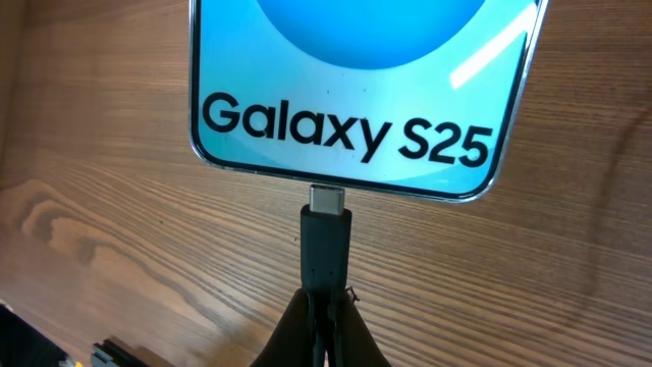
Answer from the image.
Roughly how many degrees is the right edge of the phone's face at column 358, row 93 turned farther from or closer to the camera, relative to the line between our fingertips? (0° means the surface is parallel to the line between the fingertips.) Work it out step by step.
Normal (right, down, forward): [-0.08, 0.26, -0.96]
Line between the fingertips: [1.00, 0.01, 0.00]
Result: closer by 5 degrees

